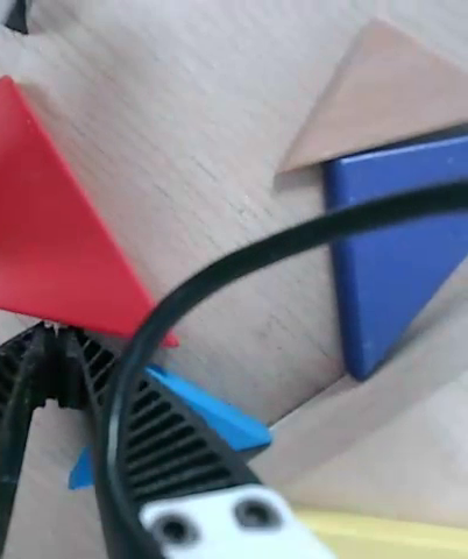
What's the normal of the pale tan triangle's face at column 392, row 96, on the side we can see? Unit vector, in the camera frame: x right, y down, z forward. [0.20, 0.05, -0.98]
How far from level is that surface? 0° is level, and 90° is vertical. 5 deg
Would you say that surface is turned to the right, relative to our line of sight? yep
